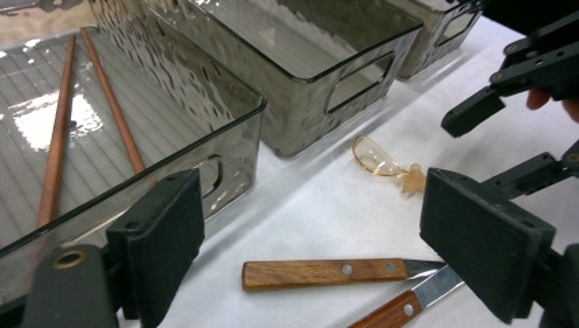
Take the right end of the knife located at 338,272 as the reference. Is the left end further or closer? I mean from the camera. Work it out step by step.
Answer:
Ends: left 242,276; right 443,267
Axis, right to left (right, down, forward): (-0.99, -0.01, -0.13)
Result: closer
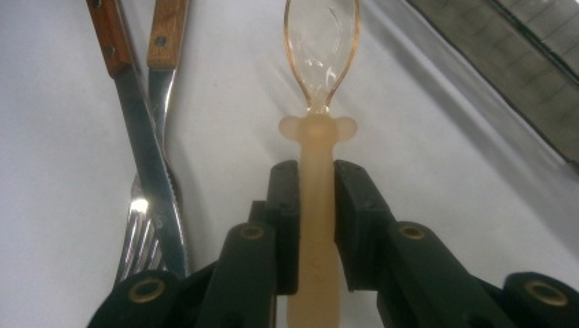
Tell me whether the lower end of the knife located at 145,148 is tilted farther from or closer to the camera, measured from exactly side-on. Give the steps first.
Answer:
Ends: lower 184,277; upper 102,0
Axis, upper to lower (right, down, forward): (0.35, 0.92, -0.17)
Result: closer
